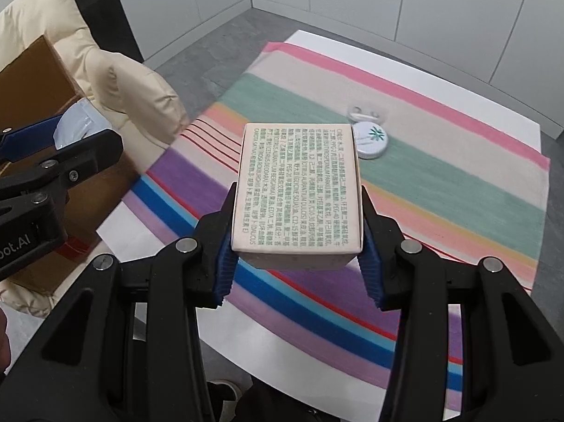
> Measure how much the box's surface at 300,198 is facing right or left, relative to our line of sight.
2° left.
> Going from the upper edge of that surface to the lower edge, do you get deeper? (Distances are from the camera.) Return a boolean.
False
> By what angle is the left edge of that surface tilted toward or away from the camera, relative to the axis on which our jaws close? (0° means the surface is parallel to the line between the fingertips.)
3° away.
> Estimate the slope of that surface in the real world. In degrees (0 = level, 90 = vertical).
4°.
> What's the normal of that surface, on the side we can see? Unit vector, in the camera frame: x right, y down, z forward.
[-0.09, -0.31, -0.95]
